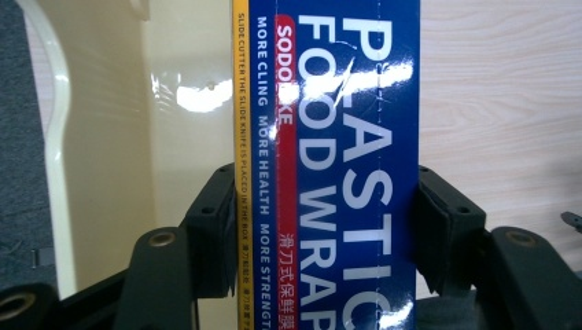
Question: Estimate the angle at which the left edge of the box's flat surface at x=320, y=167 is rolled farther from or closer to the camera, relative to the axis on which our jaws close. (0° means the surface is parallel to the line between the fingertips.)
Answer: 6° closer

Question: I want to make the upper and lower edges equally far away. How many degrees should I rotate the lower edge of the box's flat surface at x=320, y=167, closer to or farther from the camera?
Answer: turn it 3° closer to the camera

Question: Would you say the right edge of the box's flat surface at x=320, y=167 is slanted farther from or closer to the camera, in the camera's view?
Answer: farther

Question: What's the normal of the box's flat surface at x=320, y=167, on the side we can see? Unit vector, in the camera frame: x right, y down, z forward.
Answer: (0.11, 0.04, -0.99)

